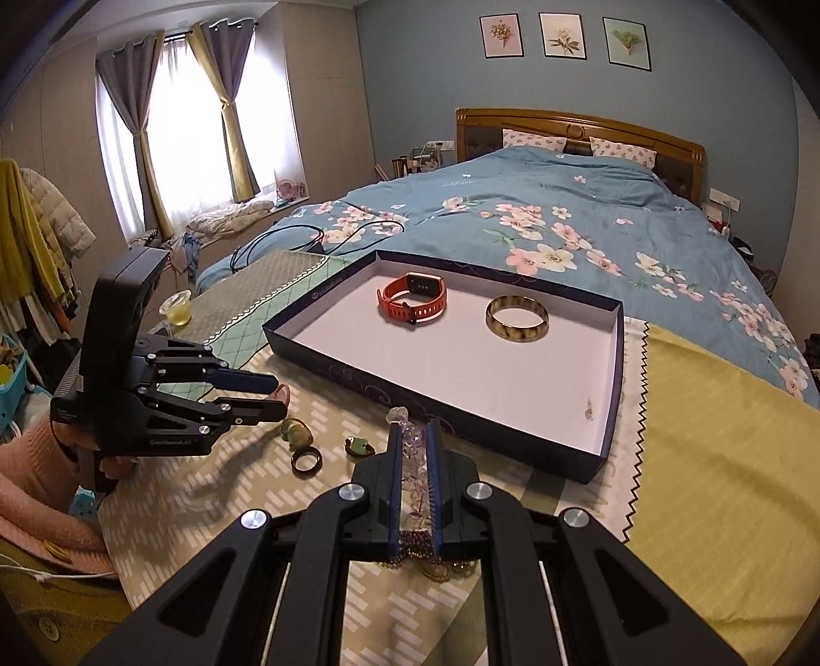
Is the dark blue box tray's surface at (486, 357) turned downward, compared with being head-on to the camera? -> no
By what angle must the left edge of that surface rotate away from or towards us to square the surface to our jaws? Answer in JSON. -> {"turn": "towards", "degrees": 6}
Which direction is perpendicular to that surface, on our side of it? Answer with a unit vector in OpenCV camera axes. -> x=-0.11, y=-0.79, z=-0.60
